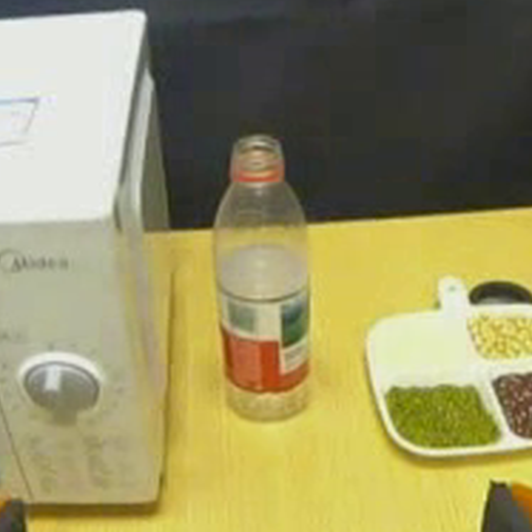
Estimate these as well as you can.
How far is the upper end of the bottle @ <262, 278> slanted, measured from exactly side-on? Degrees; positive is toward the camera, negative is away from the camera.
28
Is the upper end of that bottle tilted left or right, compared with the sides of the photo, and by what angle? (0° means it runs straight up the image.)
Left by 3°.
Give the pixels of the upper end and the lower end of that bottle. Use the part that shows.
<254, 137> and <270, 419>
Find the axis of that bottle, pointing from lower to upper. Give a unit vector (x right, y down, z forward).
x=-0.04, y=-0.90, z=-0.44
